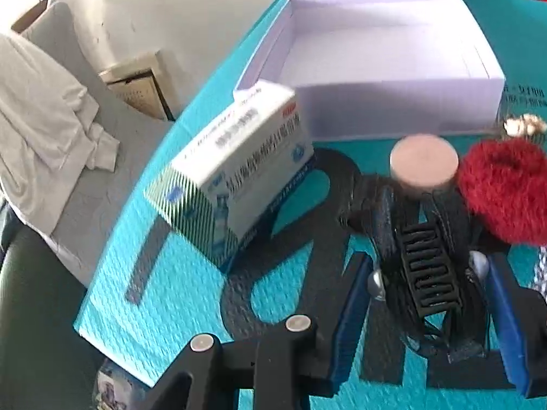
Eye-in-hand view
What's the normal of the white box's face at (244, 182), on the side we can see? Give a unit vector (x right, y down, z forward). x=0.70, y=0.38, z=-0.61
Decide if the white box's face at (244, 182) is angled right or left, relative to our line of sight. right
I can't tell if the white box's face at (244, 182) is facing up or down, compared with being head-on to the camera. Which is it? down
